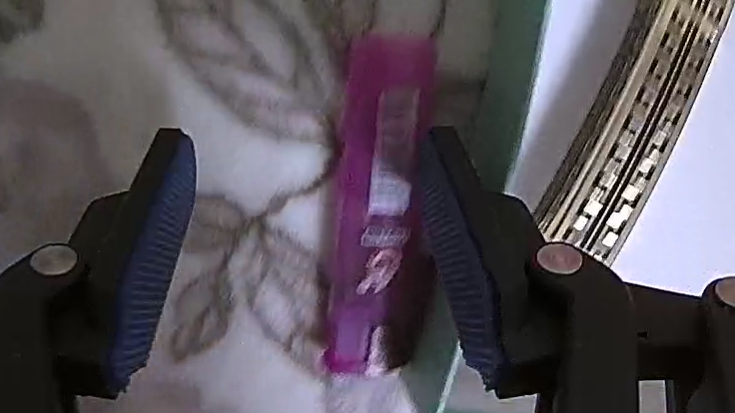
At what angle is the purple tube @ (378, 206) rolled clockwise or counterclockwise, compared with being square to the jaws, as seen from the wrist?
CW by 2°
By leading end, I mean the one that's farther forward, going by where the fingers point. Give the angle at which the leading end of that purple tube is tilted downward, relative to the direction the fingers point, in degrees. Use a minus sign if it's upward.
-68
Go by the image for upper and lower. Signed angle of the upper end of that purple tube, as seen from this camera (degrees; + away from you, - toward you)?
-15
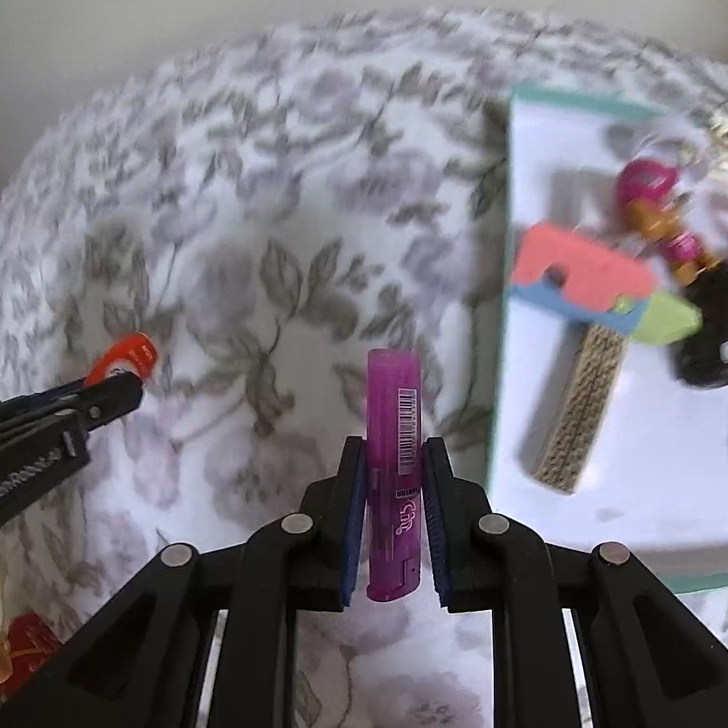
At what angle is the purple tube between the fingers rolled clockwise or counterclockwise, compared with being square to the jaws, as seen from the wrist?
CCW by 1°
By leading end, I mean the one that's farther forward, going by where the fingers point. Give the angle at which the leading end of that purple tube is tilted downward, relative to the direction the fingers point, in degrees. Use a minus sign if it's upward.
-63
